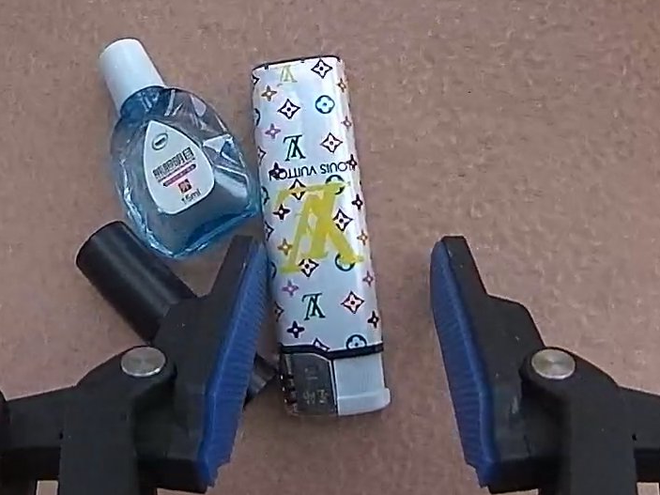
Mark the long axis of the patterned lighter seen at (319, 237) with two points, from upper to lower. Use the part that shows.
(302, 58) and (339, 416)
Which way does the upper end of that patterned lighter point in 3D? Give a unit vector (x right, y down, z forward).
x=-0.10, y=-0.99, z=0.06
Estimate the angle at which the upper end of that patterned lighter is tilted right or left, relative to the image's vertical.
left by 6°
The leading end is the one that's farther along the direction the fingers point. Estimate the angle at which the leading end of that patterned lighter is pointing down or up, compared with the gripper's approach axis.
up by 58°
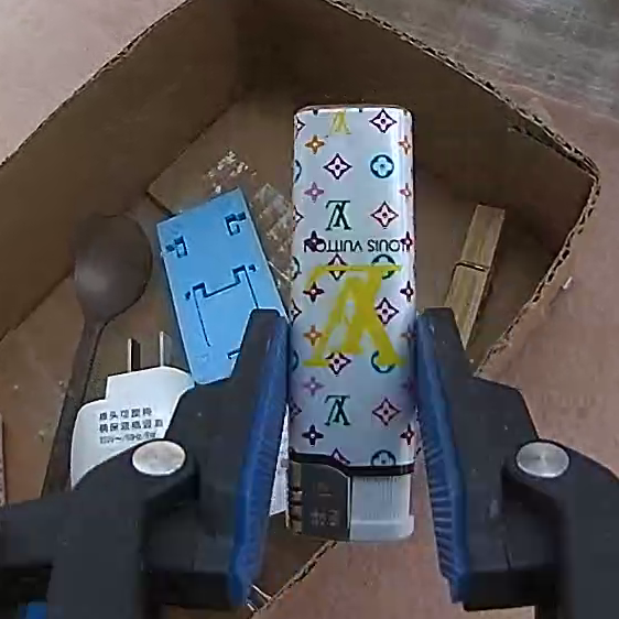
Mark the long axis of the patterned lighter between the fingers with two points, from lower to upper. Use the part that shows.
(344, 539) and (360, 105)
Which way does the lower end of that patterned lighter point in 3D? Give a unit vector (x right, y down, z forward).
x=-0.05, y=0.99, z=-0.12
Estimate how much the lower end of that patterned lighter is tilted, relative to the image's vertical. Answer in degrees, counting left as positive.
2
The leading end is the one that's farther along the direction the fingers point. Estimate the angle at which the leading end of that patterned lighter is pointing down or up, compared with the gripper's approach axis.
up by 55°
